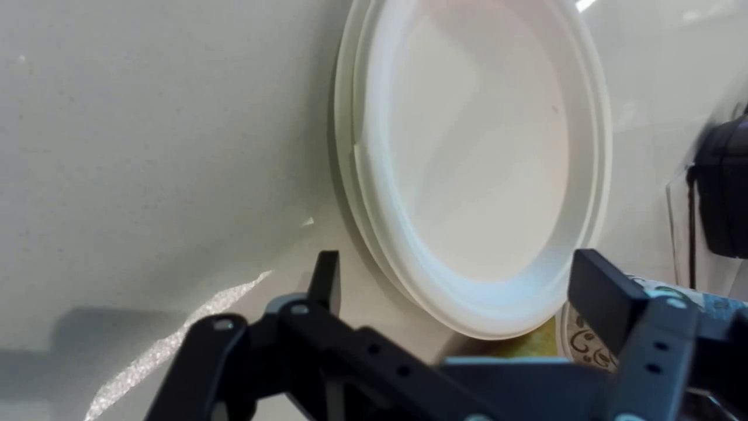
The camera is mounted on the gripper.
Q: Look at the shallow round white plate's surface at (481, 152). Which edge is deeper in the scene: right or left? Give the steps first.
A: Normal (right, down, forward): x=0.58, y=0.02, z=-0.81
Result: Right
